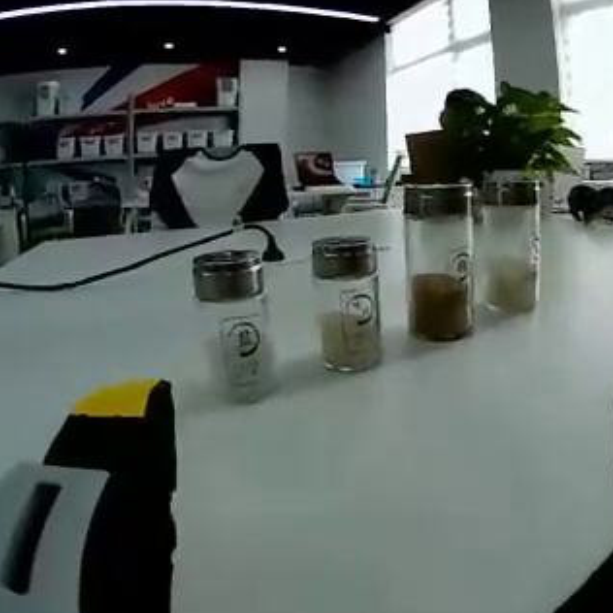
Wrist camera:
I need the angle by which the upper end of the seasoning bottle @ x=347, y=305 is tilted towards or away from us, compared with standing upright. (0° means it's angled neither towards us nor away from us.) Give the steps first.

Ends: upper x=343, y=237; lower x=352, y=372
Axis, lower to upper (right, down, forward): x=-0.07, y=-0.96, z=-0.26
Up: x=-0.07, y=-0.95, z=-0.31
Result: Away from us by 3 degrees.

